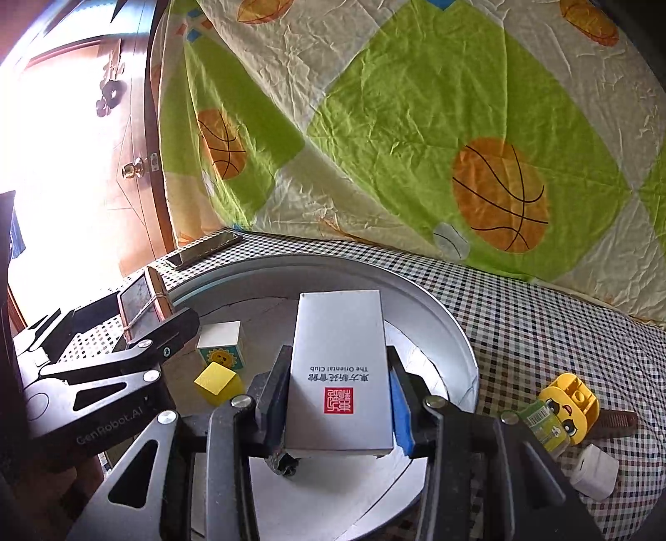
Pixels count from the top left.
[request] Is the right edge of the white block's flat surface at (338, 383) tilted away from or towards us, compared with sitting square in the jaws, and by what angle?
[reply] 2 degrees towards
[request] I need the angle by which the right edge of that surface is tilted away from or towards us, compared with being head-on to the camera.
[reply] 2 degrees towards
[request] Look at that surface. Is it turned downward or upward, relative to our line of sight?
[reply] up
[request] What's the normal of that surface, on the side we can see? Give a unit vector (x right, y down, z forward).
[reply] [-0.05, -0.72, -0.69]
